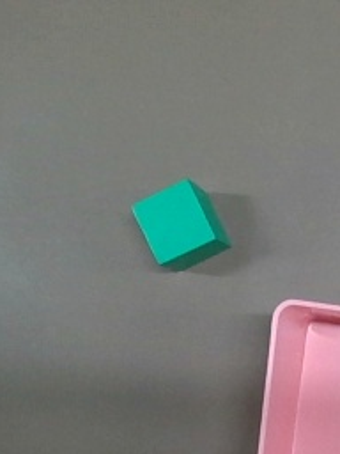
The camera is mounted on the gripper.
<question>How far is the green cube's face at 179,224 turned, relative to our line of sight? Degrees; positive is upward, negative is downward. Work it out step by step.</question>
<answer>Normal (right, down, forward): x=-0.30, y=-0.12, z=-0.95
Result: 7</answer>
